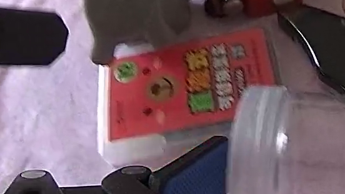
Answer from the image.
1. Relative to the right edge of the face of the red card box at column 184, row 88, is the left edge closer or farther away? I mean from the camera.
farther away
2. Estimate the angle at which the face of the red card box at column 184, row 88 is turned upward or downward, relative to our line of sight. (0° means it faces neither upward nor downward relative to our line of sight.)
up by 33 deg
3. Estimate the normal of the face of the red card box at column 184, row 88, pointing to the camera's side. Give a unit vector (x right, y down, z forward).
(-0.27, -0.52, -0.81)
